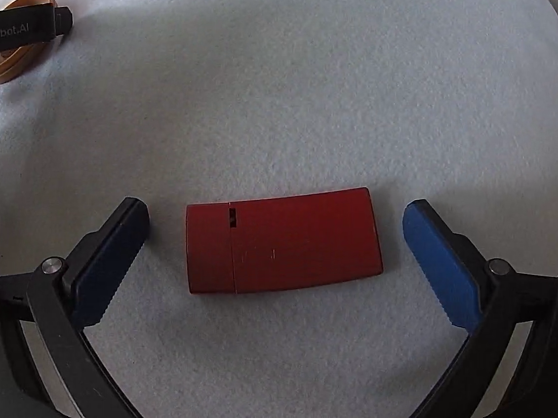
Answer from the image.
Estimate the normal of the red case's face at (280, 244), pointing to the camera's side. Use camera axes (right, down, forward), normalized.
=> x=-0.01, y=-0.23, z=-0.97
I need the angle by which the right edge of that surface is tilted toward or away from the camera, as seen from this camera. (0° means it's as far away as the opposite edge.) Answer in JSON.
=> {"direction": "none", "degrees": 0}
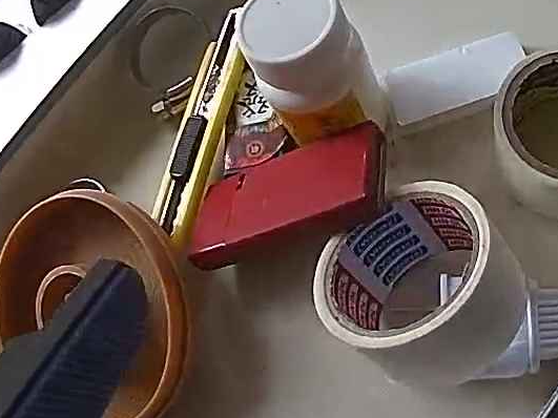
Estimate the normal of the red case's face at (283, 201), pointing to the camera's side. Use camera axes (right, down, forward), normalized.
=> x=-0.60, y=-0.53, z=-0.60
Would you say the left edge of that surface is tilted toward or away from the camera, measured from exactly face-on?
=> Away
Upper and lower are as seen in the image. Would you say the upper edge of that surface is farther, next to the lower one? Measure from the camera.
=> Yes
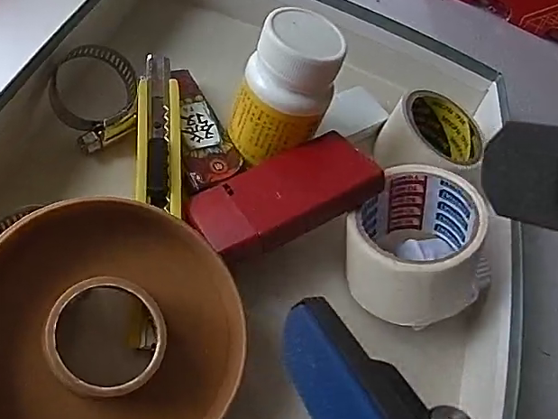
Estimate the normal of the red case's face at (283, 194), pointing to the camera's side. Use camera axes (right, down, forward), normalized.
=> x=-0.10, y=-0.70, z=-0.71
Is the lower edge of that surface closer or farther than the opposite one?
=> Closer
